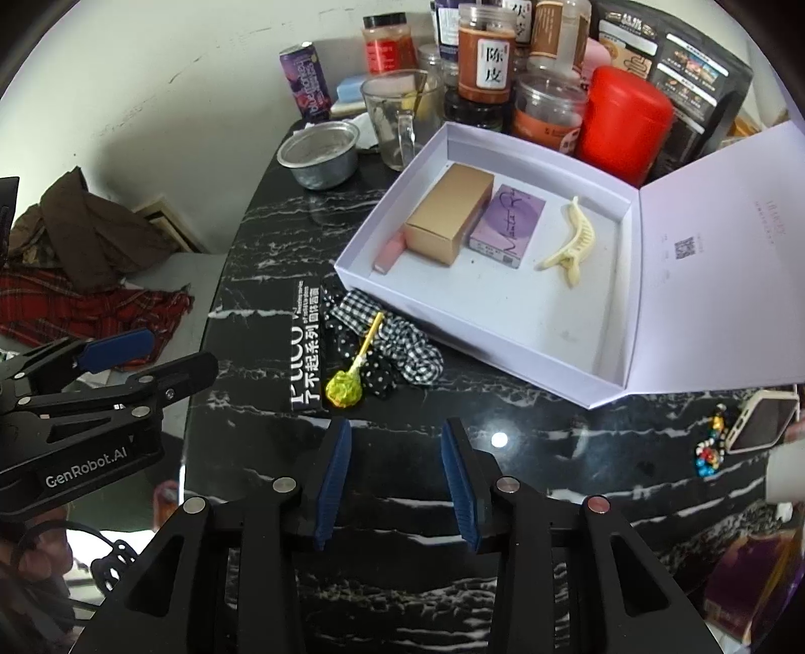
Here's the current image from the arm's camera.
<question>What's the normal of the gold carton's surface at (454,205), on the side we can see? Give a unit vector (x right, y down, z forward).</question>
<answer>(-0.11, -0.40, -0.91)</answer>
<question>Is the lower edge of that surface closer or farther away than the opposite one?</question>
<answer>Closer.</answer>
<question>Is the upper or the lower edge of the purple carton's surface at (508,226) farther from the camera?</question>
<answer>Upper.</answer>
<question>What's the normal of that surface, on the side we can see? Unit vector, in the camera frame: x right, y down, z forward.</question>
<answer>(-0.09, -0.38, -0.92)</answer>
